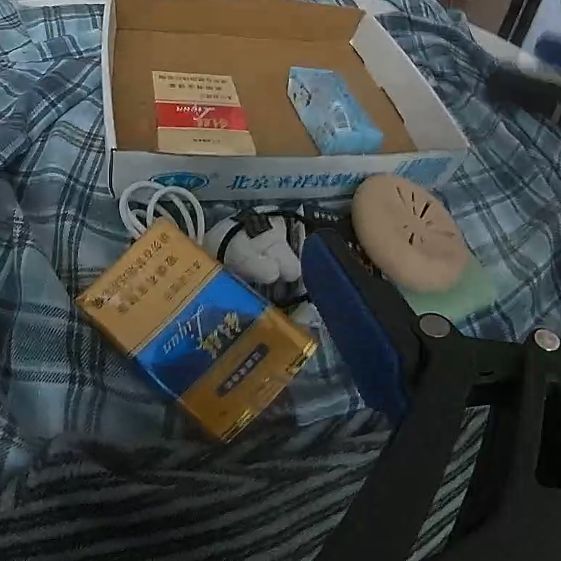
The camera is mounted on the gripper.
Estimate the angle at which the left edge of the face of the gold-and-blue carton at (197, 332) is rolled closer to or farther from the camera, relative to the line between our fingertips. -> farther from the camera by 9°
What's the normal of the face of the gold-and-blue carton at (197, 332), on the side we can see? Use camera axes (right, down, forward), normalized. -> [0.16, -0.17, -0.97]
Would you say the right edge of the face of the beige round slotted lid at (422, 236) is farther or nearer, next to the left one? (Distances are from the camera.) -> farther
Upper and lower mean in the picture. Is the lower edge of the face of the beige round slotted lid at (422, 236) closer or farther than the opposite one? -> closer
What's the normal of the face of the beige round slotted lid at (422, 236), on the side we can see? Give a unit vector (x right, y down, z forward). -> [0.50, -0.50, -0.71]
